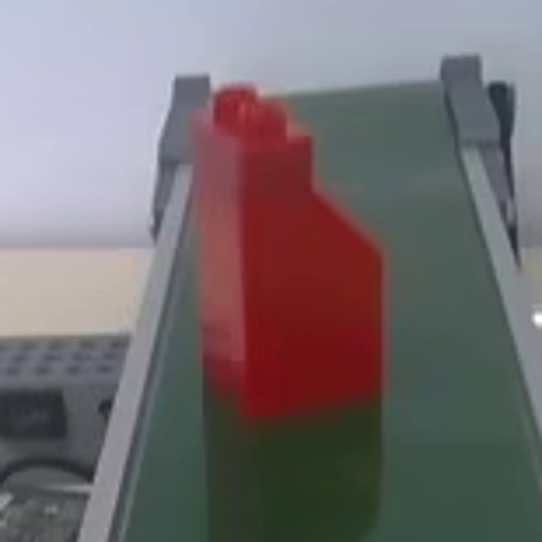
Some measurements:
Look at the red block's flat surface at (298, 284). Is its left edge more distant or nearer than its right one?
nearer

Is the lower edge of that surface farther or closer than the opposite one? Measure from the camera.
farther

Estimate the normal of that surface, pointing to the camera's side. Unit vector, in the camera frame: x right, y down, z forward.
[0.29, 0.28, -0.91]

